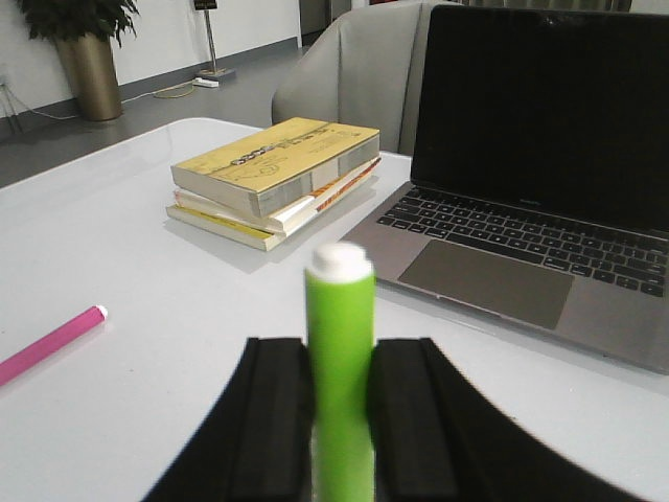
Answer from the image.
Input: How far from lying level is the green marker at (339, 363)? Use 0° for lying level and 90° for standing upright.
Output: 79°.
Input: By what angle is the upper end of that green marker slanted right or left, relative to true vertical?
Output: 1° right.
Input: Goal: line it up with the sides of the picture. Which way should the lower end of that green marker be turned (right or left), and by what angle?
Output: Turn it 1° left.
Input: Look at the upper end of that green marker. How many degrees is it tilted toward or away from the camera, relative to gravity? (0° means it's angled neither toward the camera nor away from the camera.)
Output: 11° away.
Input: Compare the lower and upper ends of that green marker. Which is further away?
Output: Lower.
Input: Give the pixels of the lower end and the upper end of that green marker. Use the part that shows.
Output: (341, 501) and (338, 242)
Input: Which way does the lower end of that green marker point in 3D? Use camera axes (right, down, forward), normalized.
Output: x=0.01, y=0.93, z=0.36
